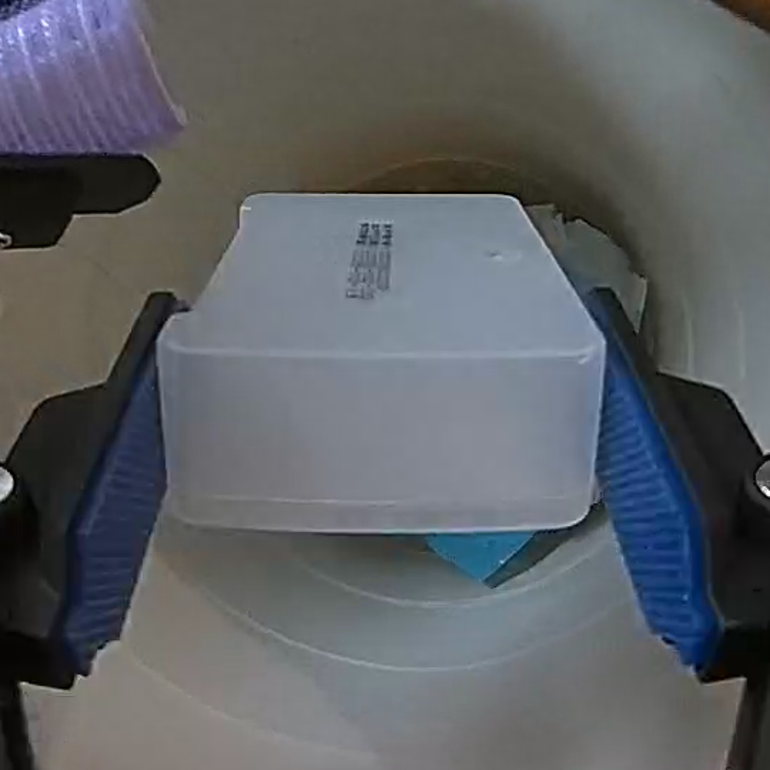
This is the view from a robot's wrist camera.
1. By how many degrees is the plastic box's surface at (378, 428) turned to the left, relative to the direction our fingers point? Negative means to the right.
5
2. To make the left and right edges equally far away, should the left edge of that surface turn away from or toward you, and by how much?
turn it toward me by 6°
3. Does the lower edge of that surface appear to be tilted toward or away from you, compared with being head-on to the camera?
away
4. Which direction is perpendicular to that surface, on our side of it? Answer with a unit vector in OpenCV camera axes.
x=-0.09, y=0.11, z=-0.99
